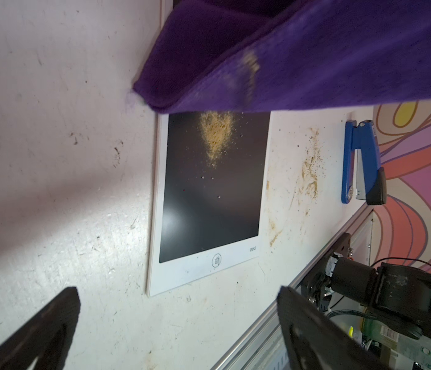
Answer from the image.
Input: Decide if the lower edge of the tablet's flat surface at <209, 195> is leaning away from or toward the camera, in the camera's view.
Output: Away.
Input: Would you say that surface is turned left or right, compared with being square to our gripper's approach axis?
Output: Right.
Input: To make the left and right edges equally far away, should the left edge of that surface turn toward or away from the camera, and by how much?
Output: Turn it 45 degrees away from the camera.
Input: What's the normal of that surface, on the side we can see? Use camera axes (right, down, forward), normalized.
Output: [0.72, 0.13, -0.68]
